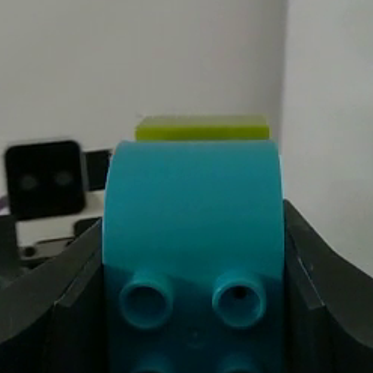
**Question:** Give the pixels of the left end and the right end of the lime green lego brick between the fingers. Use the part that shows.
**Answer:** (135, 129) and (269, 128)

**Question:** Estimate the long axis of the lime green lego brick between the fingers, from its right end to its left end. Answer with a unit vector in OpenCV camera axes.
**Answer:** x=-0.99, y=0.00, z=0.11

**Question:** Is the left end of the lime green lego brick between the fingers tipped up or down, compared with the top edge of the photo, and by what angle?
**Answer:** 0 degrees

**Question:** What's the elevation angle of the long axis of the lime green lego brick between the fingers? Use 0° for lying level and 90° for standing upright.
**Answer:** 78 degrees

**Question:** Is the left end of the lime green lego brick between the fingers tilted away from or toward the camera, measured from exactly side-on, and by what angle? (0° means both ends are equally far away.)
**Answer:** 5 degrees away from the camera

